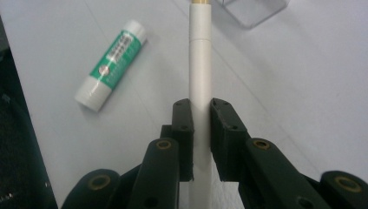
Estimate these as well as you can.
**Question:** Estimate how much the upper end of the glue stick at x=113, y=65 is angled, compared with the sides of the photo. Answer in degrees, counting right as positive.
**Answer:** 34

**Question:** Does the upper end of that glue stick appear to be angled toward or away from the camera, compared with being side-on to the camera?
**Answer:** away from the camera

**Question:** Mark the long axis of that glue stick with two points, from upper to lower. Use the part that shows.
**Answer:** x=140, y=24 and x=85, y=106

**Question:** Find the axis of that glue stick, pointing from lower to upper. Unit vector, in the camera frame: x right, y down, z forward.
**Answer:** [0.45, -0.86, 0.24]

